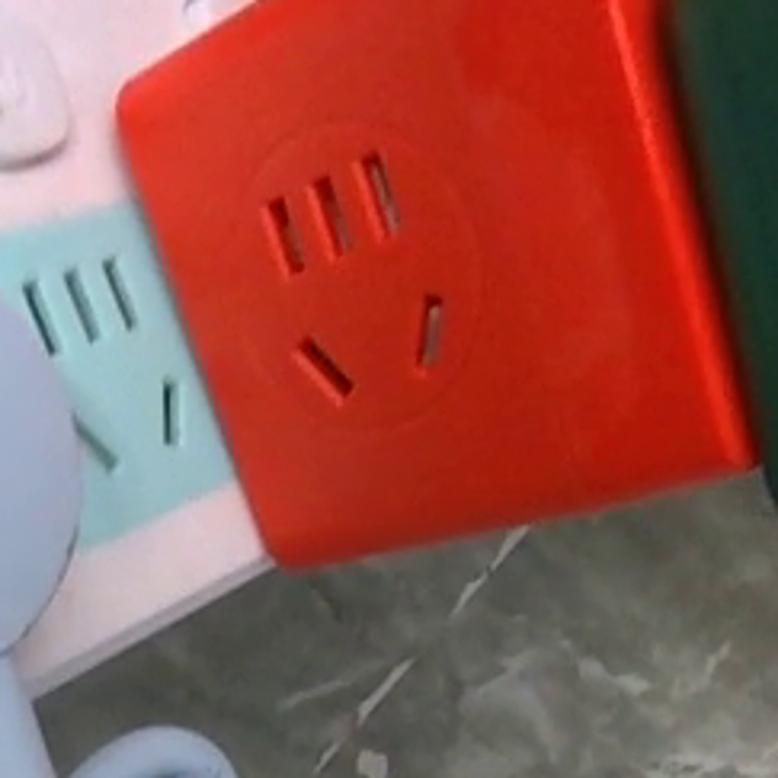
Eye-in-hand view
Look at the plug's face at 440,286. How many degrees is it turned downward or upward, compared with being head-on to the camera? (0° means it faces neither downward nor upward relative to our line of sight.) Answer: 12 degrees down
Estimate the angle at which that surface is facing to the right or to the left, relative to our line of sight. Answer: 30 degrees left
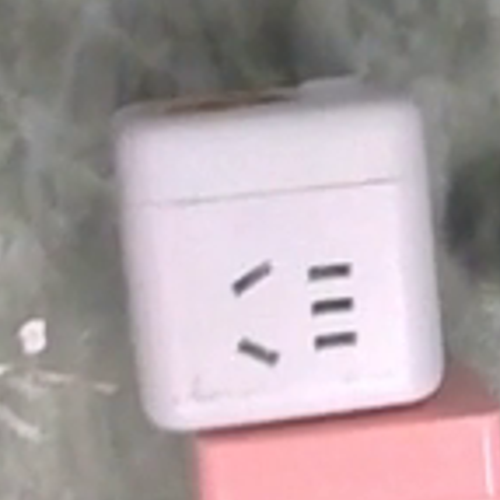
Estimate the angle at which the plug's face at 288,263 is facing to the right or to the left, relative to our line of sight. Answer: 8 degrees right
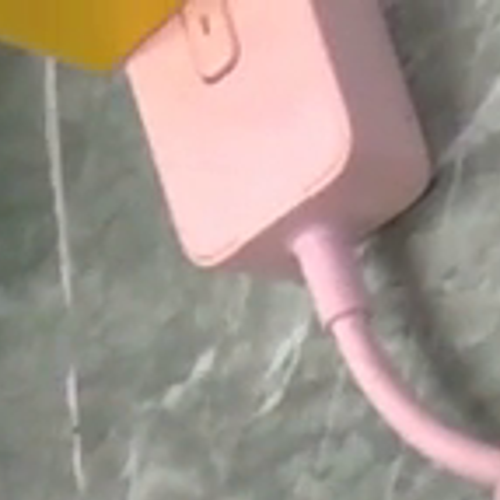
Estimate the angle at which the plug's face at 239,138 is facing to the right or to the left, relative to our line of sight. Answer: 42 degrees left
